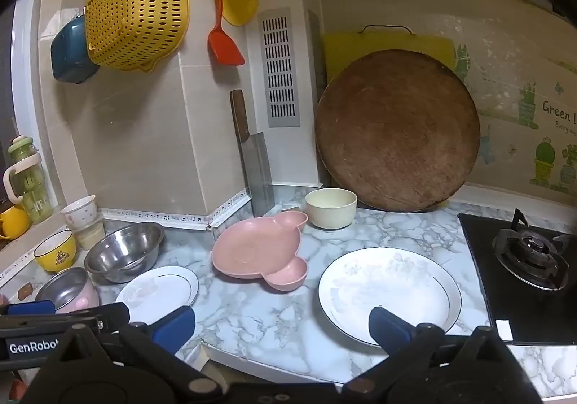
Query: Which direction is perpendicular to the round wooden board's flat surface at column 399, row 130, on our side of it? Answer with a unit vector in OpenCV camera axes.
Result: (-0.25, 0.44, -0.86)
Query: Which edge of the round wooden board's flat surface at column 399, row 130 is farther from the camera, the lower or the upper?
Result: the lower edge
